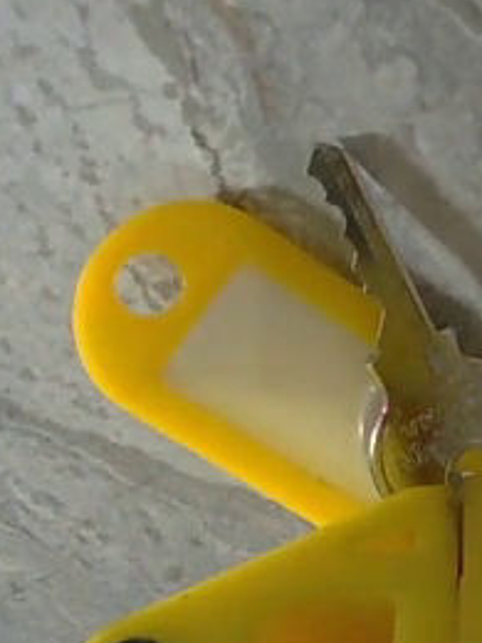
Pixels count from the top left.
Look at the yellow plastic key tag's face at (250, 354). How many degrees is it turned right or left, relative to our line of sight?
4° left.
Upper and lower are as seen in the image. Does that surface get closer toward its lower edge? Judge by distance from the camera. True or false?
False.
